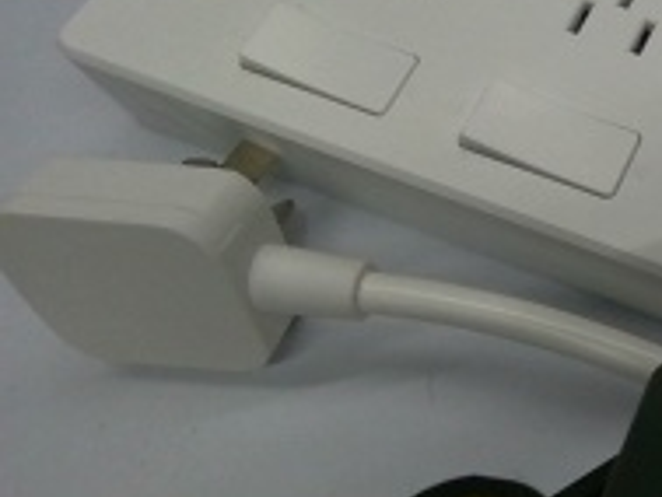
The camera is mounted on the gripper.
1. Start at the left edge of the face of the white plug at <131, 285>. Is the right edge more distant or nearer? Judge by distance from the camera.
nearer
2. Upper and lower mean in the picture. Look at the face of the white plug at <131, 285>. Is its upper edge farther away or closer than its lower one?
closer
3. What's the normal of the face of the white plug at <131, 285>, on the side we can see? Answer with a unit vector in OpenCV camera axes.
[-0.37, 0.68, -0.63]
